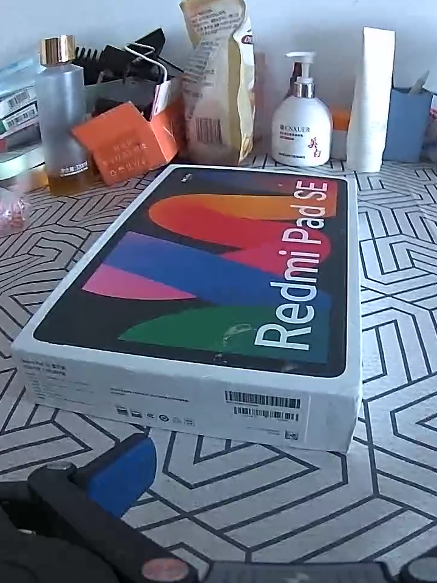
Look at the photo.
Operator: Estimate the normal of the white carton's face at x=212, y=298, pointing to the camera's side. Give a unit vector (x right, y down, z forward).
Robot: x=-0.05, y=-0.82, z=-0.57
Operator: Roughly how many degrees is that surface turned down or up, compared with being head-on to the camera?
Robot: 55 degrees up
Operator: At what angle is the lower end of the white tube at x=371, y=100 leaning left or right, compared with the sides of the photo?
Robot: 8 degrees left
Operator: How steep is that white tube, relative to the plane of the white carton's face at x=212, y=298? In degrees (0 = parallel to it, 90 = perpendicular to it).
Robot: 87 degrees
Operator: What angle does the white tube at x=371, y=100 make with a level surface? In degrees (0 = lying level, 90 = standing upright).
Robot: 88 degrees
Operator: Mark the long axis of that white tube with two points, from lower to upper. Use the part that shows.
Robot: x=362, y=172 and x=380, y=28
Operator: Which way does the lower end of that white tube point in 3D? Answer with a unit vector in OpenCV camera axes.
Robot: x=0.02, y=0.85, z=0.53
